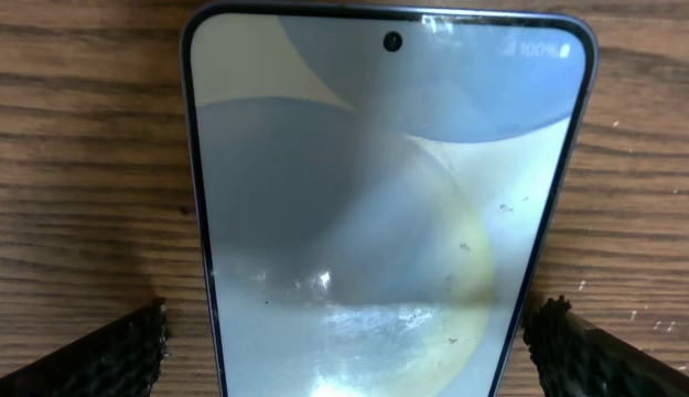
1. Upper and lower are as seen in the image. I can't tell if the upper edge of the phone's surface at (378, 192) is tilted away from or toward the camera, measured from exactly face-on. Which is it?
toward
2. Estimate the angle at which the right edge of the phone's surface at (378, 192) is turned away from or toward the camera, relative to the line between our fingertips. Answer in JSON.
{"direction": "away", "degrees": 1}
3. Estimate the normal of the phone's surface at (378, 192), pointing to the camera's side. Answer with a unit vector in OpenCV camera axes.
x=0.03, y=0.40, z=-0.91
